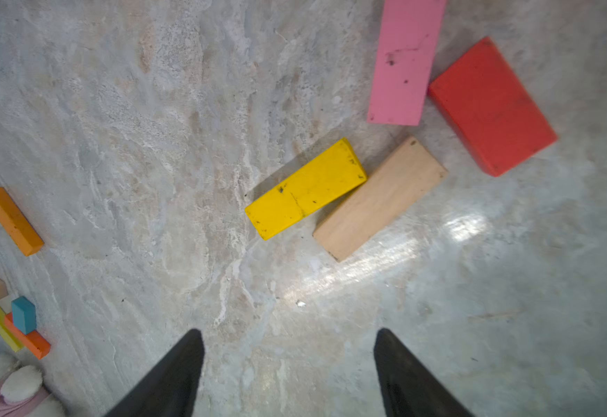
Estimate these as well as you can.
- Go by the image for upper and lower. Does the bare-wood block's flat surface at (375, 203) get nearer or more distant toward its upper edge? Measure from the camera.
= nearer
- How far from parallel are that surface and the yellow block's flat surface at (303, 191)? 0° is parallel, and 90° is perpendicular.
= 1 degree
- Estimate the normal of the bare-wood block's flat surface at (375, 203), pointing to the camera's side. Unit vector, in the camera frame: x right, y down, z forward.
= [-0.24, 0.31, -0.92]
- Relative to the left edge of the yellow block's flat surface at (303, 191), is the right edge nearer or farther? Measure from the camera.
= nearer
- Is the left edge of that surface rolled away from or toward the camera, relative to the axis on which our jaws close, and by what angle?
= 17 degrees away
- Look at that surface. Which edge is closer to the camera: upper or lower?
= upper
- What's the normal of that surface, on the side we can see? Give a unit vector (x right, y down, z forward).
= [-0.25, 0.32, -0.92]
